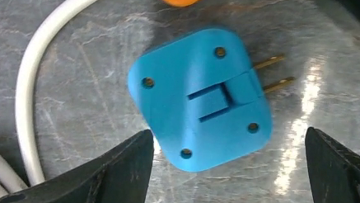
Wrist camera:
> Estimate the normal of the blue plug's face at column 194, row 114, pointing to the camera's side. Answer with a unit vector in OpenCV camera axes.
x=-0.12, y=0.36, z=-0.92
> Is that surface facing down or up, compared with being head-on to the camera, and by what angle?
24 deg down
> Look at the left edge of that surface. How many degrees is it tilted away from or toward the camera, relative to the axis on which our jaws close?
2 deg toward
